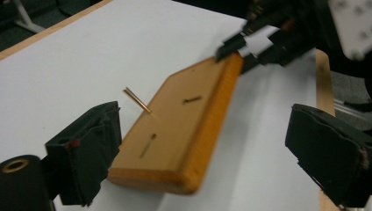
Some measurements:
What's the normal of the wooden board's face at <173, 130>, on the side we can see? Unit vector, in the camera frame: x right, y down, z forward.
[-0.54, -0.69, -0.48]
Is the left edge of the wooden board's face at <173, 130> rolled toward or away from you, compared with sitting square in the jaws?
away
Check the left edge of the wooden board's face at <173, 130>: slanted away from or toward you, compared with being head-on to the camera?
away
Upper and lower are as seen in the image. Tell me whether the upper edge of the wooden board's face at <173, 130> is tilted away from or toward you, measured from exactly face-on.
away
